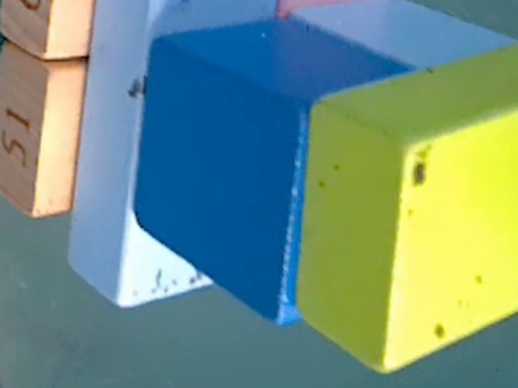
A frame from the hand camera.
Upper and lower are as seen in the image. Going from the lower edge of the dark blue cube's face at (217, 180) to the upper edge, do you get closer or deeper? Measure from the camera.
Closer.

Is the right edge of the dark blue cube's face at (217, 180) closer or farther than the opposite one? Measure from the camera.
Closer.

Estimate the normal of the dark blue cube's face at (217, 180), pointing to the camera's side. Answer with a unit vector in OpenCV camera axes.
[-0.70, 0.15, -0.70]

